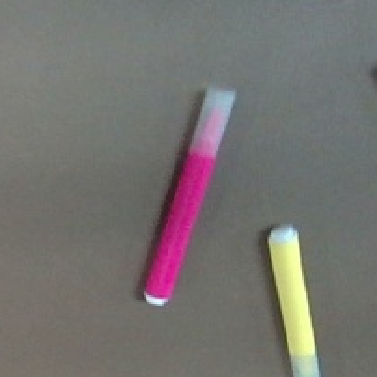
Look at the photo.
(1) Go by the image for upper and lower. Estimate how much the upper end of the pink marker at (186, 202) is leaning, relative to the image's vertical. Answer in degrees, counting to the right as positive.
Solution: 18
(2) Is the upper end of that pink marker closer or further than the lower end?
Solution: closer
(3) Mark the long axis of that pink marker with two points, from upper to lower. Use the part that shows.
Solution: (223, 89) and (153, 305)
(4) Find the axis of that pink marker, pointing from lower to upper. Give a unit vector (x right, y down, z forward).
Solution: [0.23, -0.95, -0.19]
